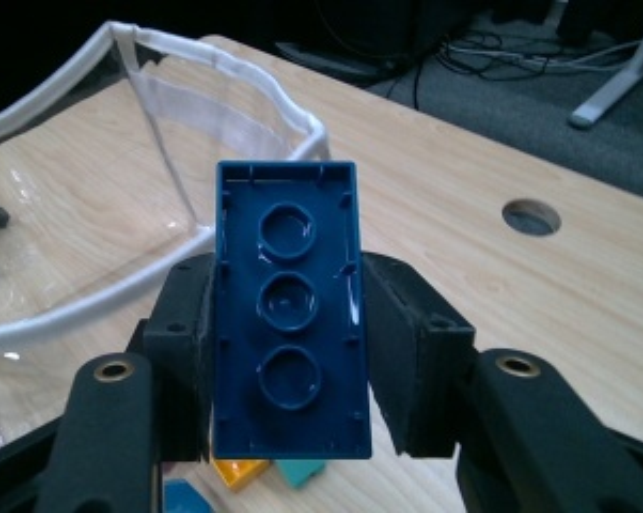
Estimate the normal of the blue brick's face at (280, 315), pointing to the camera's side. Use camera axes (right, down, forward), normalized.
(0.13, -0.26, -0.96)

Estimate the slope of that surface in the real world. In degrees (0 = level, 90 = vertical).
25 degrees

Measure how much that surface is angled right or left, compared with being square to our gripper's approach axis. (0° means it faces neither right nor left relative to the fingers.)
Left by 2 degrees

